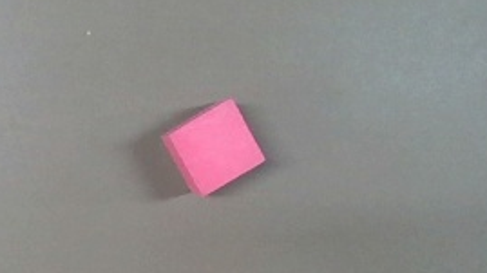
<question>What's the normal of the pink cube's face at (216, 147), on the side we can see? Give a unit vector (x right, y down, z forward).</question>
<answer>x=0.20, y=-0.02, z=-0.98</answer>
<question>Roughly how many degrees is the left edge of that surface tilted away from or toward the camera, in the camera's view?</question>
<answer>Toward the camera by 9°</answer>
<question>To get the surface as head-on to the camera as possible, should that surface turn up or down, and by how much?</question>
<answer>0°</answer>
